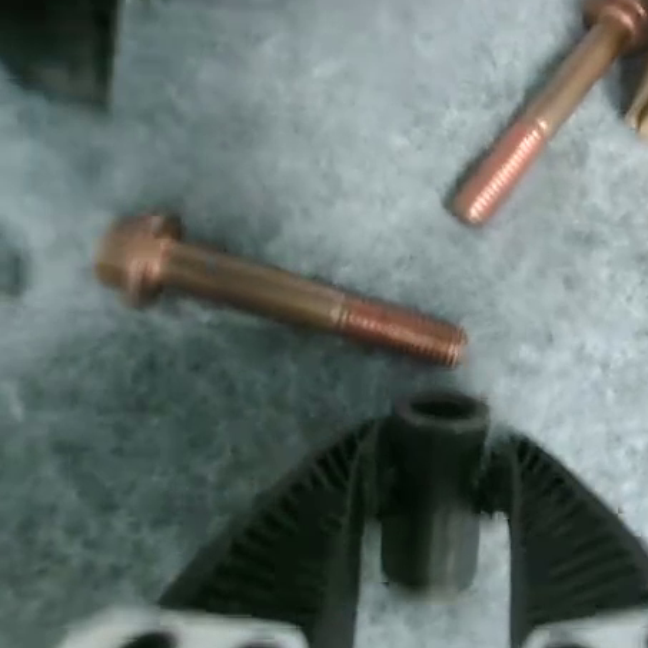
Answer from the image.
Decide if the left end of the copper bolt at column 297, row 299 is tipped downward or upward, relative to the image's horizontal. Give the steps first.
Ends: left column 102, row 242; right column 464, row 348
Result: up
